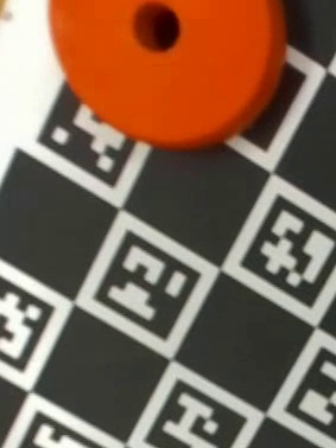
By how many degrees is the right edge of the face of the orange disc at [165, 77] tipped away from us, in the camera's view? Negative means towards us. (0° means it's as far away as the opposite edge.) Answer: -20
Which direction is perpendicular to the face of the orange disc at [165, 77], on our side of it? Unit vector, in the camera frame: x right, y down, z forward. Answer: [-0.34, 0.04, -0.94]
